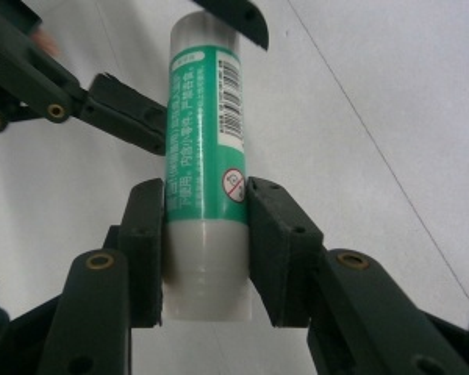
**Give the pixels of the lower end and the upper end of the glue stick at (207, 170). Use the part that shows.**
(207, 320) and (206, 12)

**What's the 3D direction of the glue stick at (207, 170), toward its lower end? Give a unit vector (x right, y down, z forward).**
[0.02, 0.98, -0.20]

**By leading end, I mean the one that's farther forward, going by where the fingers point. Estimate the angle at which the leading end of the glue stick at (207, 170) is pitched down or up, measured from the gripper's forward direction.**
up by 61°

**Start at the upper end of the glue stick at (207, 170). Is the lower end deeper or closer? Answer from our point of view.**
closer

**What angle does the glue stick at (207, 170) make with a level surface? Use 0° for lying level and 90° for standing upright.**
1°

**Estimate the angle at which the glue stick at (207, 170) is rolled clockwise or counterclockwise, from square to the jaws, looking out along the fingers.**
clockwise by 1°

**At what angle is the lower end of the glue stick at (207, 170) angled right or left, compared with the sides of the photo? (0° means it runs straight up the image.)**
0°

